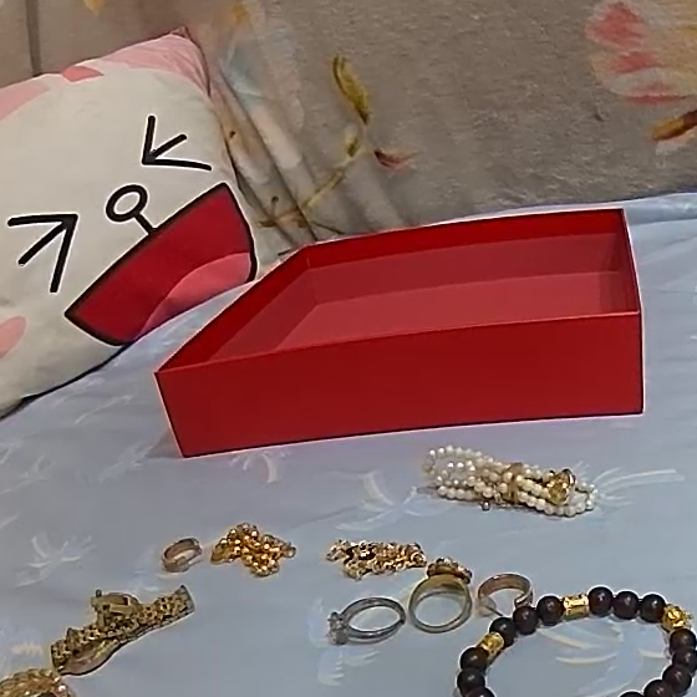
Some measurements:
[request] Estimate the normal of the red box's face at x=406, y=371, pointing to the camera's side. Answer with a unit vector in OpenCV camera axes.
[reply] [-0.27, 0.35, -0.90]
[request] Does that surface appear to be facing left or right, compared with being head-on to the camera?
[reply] Left.
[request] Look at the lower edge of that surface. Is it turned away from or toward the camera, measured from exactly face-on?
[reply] Away from the camera.
